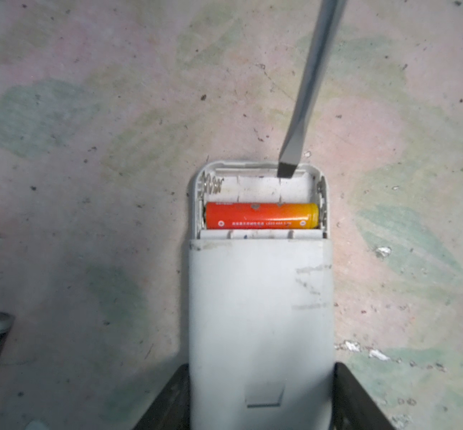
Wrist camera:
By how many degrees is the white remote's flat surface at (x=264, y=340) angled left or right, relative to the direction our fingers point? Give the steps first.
Normal (right, down, forward): (-0.03, -0.11, -0.99)
Fingers: (0.10, -0.38, 0.92)
Result: 5° right
